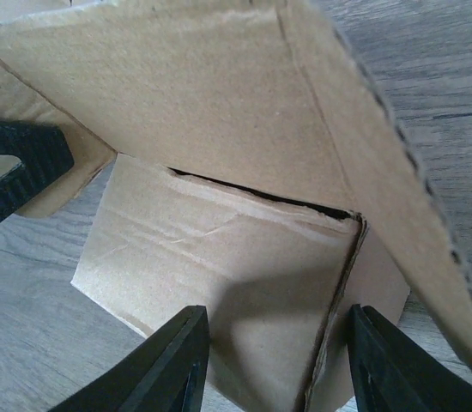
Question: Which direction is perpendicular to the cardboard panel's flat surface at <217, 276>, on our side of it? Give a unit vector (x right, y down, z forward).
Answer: [-0.56, -0.25, -0.79]

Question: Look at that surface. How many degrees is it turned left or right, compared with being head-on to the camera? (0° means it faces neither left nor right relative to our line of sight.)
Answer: left by 38 degrees

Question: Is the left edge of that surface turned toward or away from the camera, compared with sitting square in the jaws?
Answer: away from the camera

